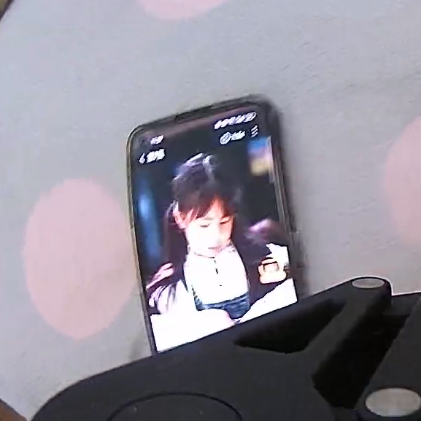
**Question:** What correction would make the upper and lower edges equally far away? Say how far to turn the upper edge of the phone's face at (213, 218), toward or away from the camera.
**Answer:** Turn it 8° toward the camera.

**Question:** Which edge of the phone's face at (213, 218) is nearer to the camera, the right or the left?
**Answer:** Right.

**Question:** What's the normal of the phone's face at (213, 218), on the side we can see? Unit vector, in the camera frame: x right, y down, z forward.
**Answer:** (-0.44, -0.14, -0.89)

